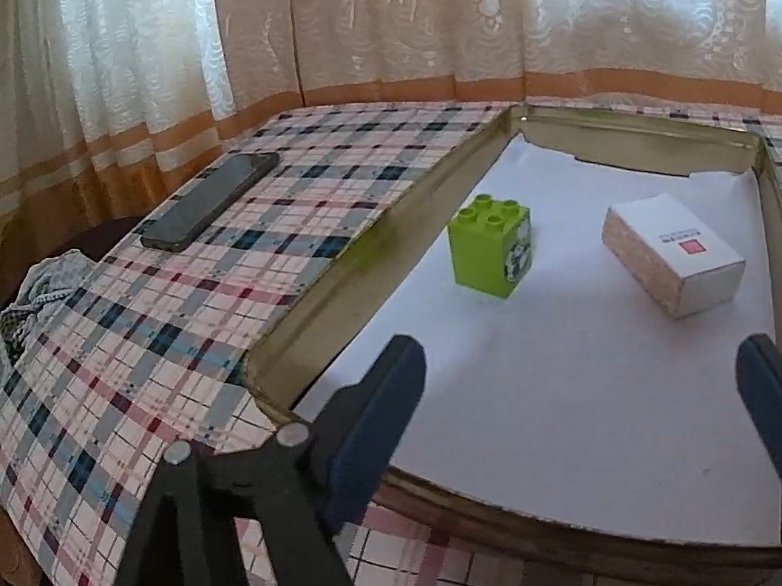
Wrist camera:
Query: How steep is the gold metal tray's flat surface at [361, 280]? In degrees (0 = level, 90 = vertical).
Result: 88 degrees.
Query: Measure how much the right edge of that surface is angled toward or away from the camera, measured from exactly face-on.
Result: Away by 53 degrees.
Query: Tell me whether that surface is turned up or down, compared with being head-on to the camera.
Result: Down.
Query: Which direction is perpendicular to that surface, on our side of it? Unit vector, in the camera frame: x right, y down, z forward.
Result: (0.82, 0.21, -0.53)
